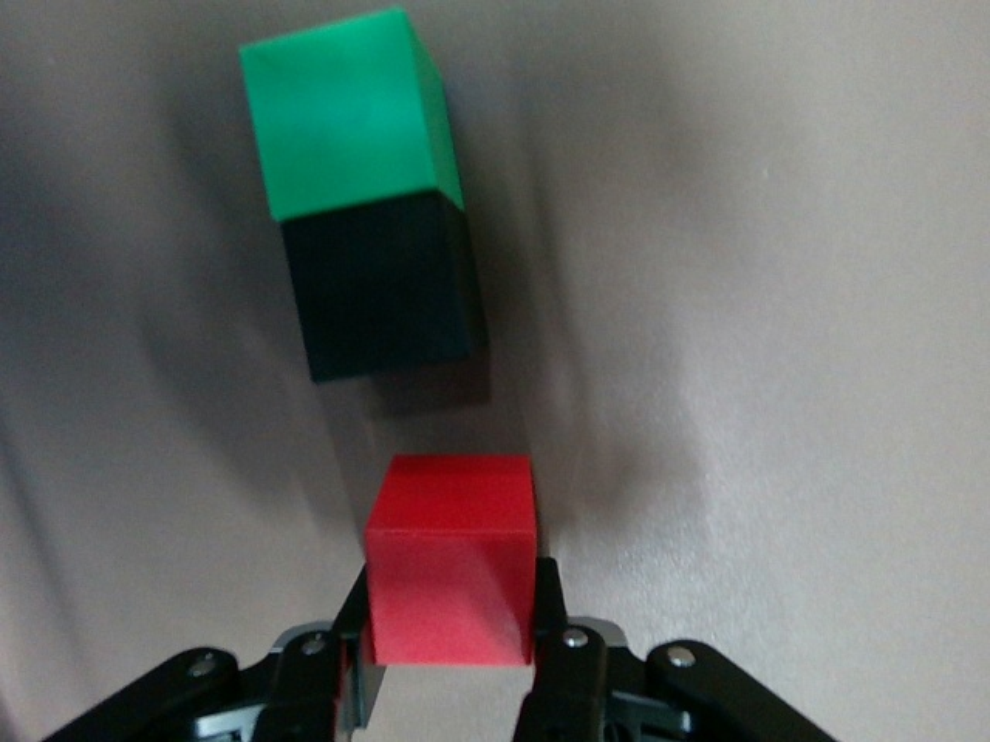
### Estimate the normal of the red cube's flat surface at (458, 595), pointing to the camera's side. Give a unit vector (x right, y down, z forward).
x=-0.02, y=0.23, z=-0.97

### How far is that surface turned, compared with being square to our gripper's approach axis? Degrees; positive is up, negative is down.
-7

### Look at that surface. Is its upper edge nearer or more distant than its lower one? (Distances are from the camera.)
Nearer.

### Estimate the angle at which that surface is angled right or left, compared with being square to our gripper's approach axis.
Left by 1°.

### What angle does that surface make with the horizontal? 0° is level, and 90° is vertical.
8°.

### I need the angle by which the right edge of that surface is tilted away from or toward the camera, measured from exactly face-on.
Toward the camera by 5°.

